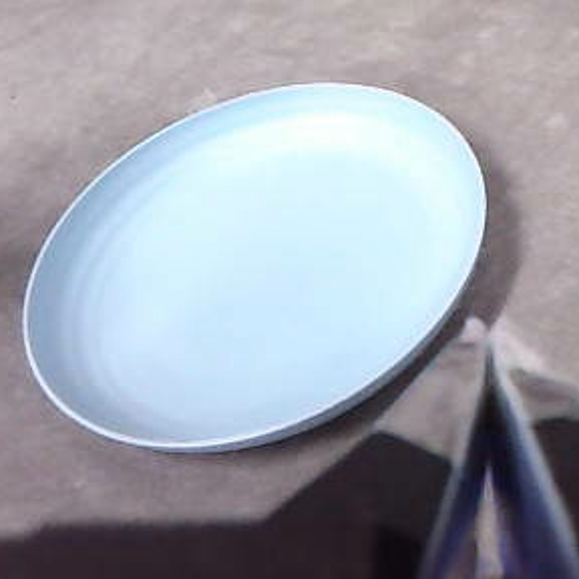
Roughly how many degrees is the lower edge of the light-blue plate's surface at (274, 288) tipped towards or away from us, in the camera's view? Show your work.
Normal (right, down, forward): (-0.32, -0.61, -0.73)
Result: towards by 40°
